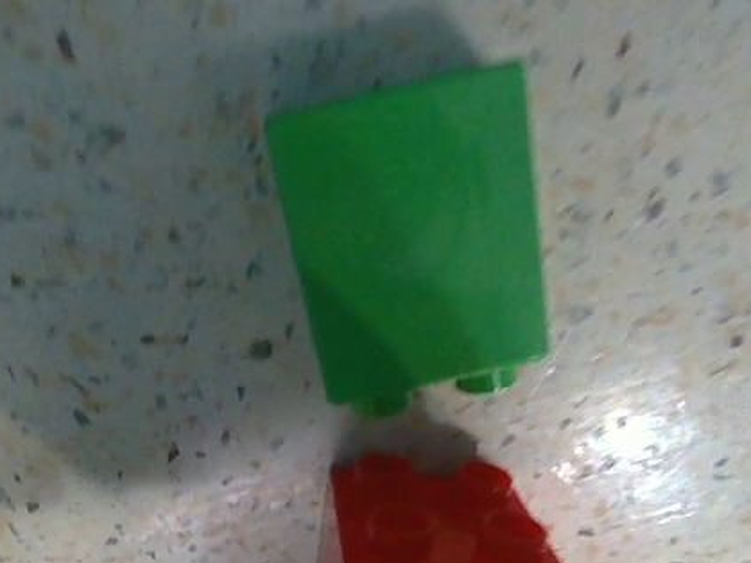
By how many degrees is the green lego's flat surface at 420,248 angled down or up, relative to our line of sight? 10 degrees down
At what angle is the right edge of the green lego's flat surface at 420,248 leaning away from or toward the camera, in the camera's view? 10 degrees away from the camera
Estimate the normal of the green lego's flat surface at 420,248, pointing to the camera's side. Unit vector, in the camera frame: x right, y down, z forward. [0.12, 0.20, -0.97]
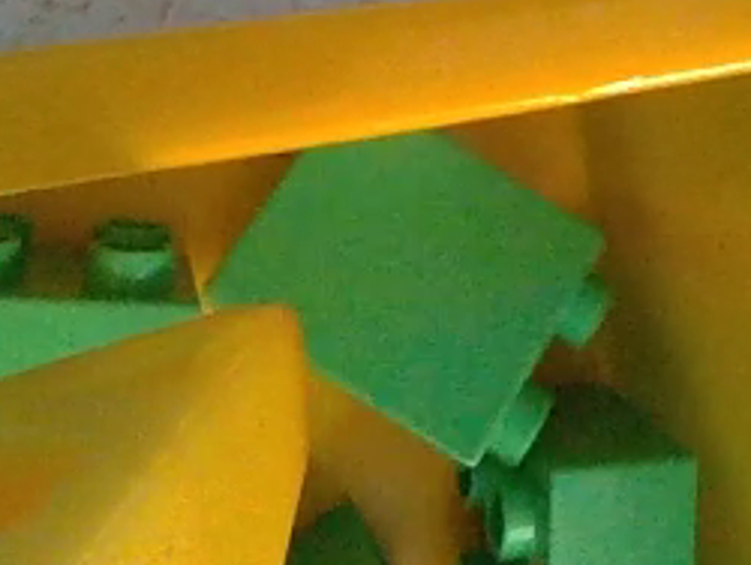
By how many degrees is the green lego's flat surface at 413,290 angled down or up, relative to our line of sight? 6 degrees down
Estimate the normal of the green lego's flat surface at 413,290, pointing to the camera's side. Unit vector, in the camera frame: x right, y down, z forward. [0.06, 0.09, -0.99]
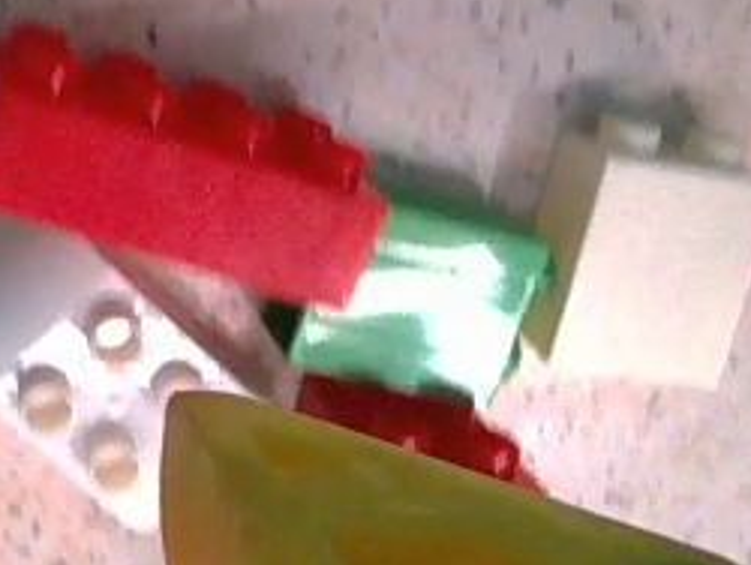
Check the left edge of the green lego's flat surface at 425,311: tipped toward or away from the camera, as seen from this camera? toward the camera
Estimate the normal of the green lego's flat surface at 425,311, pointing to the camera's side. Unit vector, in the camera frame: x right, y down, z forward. [0.37, 0.45, -0.81]
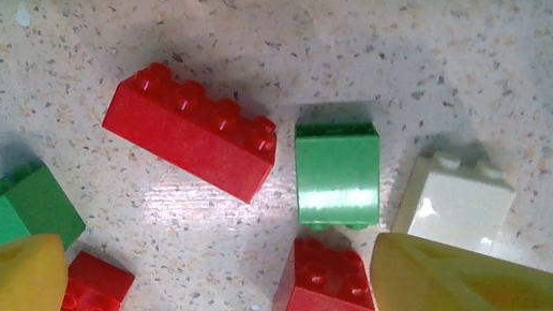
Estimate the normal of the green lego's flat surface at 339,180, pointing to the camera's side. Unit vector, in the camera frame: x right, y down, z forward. [-0.05, 0.38, -0.92]
